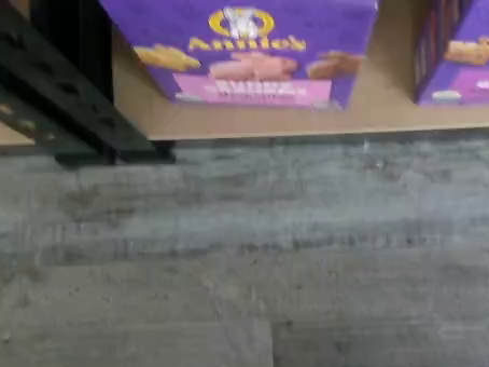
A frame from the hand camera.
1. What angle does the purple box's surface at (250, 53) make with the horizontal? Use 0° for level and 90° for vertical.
88°
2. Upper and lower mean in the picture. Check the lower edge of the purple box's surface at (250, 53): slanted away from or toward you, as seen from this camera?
Away from me
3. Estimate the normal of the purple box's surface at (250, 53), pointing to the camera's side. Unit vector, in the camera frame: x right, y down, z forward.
(-0.03, 0.99, -0.15)
